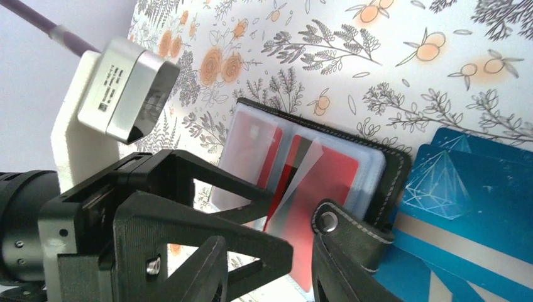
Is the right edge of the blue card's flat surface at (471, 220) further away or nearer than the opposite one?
Nearer

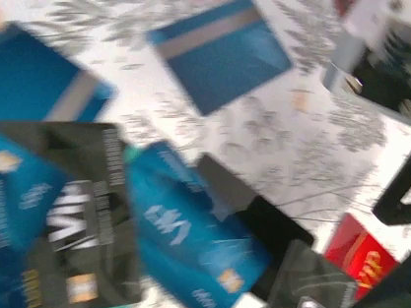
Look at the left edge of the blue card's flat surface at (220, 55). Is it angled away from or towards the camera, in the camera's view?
Towards

